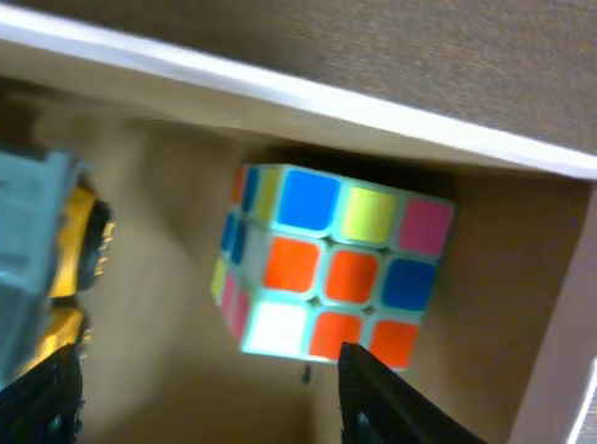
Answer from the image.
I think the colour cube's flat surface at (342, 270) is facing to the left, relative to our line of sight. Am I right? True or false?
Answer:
false
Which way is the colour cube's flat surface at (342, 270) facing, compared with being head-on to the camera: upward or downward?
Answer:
down
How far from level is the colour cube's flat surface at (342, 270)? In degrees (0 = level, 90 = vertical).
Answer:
1 degree
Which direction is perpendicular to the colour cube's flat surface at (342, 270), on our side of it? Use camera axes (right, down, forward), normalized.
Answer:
(0.35, 0.16, -0.92)
